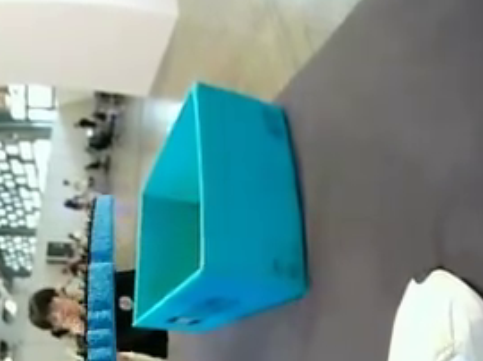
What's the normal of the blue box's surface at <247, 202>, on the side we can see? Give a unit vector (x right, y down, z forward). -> x=0.46, y=-0.49, z=-0.74
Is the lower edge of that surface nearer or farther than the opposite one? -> nearer
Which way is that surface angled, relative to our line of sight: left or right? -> right
